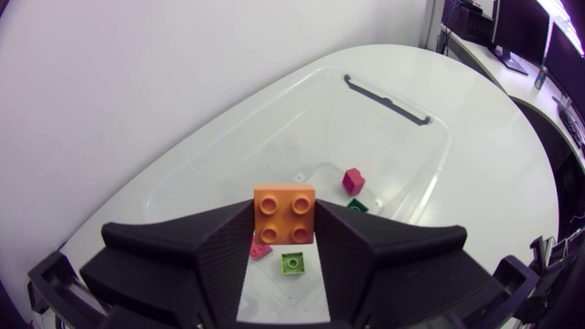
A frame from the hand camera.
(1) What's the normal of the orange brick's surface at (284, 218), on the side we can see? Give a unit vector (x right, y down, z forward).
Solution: (0.07, 0.01, -1.00)
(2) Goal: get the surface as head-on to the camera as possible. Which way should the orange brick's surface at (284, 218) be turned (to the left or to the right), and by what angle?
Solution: Turn it left by 2°.
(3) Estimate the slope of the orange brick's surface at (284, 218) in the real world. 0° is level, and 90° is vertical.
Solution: 35°.
